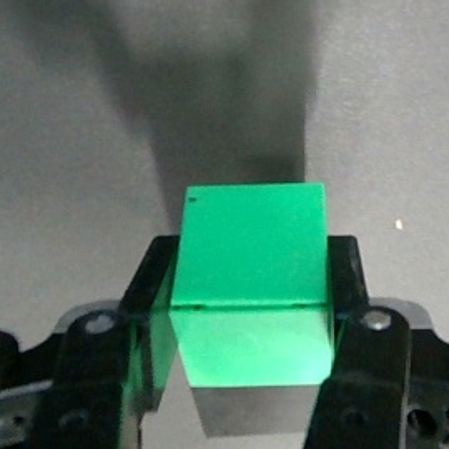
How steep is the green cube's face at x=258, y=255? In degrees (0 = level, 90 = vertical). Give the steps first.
Normal (right, down, forward): [-0.09, -0.60, -0.79]
Up: [0.00, 0.79, -0.61]
Result: 89°
